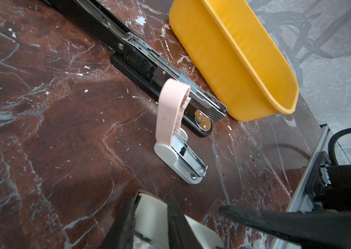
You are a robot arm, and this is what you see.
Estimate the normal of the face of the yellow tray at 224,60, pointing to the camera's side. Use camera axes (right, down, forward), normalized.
(-0.68, 0.53, -0.51)

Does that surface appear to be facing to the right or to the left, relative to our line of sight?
left

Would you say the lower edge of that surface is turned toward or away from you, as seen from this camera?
away

